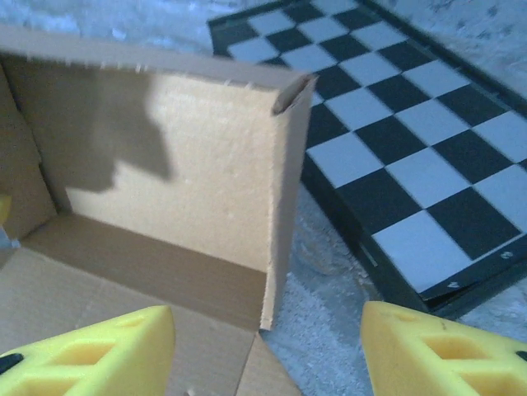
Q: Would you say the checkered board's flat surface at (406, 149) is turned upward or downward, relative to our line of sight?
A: Up.
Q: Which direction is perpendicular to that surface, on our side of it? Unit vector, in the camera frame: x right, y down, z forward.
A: [-0.06, -0.57, -0.82]
